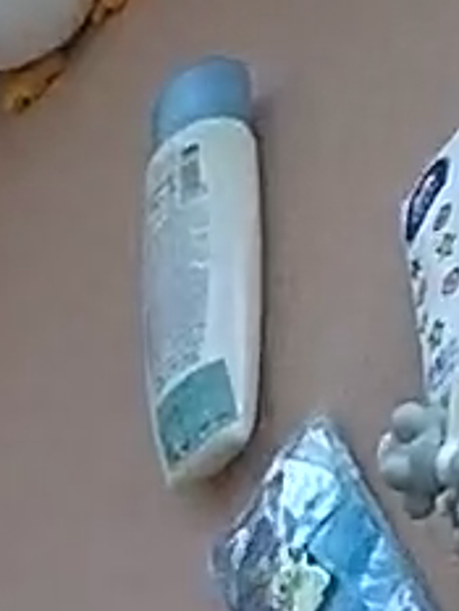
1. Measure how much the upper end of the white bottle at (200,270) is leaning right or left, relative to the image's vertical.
0°
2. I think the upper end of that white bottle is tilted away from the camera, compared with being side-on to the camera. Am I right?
Yes
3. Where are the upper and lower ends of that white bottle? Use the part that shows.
(205,57) and (206,484)
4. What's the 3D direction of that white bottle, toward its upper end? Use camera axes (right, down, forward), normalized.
(-0.01, -0.81, 0.58)
